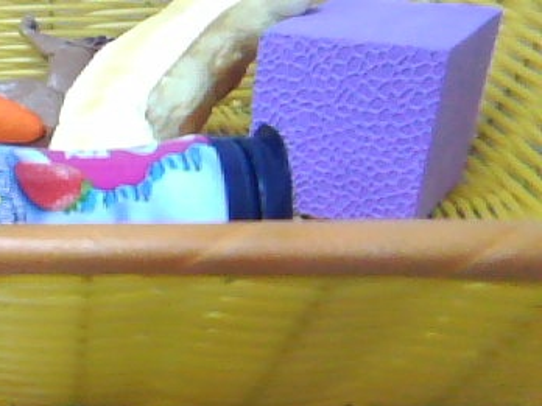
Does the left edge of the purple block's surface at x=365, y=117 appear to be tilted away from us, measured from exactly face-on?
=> yes
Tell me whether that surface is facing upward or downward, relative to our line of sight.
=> down
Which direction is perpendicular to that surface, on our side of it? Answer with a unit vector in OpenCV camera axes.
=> [-0.38, 0.32, -0.87]
